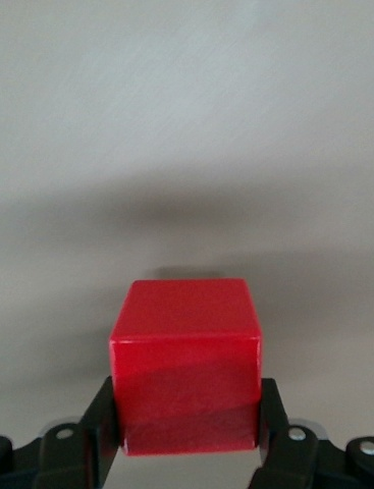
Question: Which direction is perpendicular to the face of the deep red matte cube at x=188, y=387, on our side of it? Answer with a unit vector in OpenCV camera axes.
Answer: (-0.02, 0.23, -0.97)

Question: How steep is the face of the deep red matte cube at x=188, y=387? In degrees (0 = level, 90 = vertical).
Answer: 3°

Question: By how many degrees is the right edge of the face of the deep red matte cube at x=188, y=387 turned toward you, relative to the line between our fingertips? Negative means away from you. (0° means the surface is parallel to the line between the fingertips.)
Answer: -2

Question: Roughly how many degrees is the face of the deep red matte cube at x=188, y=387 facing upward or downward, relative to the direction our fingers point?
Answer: 9° down

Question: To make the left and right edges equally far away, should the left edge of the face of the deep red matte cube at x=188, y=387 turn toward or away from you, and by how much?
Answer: turn it 1° toward me

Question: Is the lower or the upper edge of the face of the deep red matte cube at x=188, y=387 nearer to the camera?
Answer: upper

